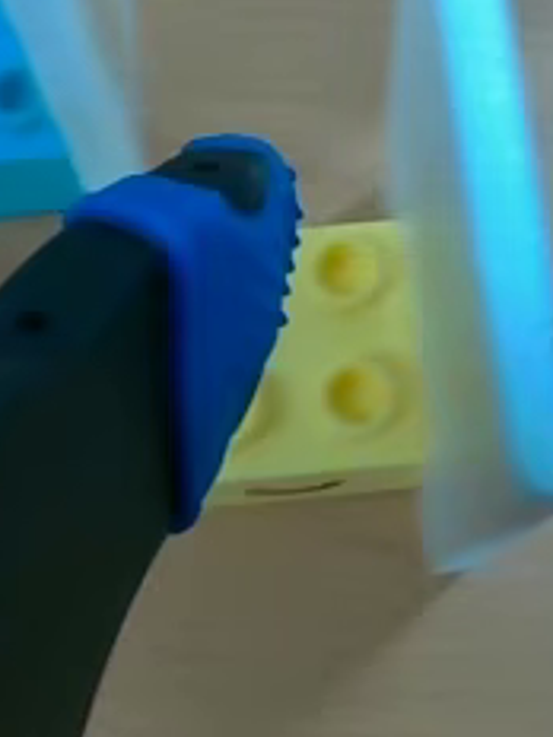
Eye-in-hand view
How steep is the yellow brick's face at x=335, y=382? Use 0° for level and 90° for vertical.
1 deg

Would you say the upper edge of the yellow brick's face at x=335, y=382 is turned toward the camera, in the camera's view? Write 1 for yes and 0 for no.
0

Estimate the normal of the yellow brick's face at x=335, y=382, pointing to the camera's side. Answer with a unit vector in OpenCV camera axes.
(-0.01, -0.21, -0.98)

